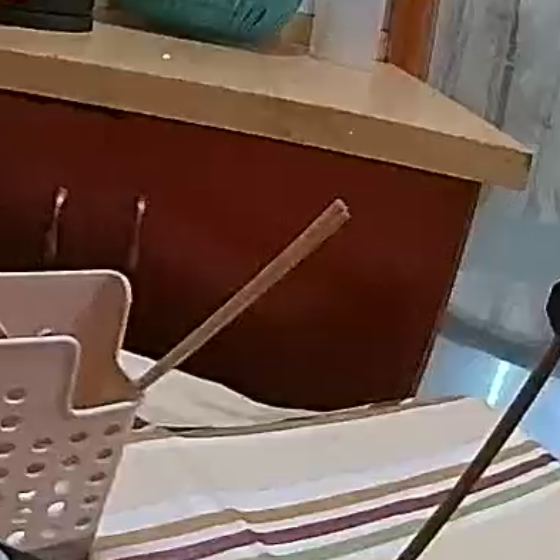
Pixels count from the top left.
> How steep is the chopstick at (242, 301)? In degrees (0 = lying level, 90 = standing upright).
56°
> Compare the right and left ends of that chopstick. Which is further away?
left
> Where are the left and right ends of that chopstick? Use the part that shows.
(133, 392) and (347, 205)
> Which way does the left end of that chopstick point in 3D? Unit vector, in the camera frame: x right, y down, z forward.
[-0.75, 0.63, 0.19]
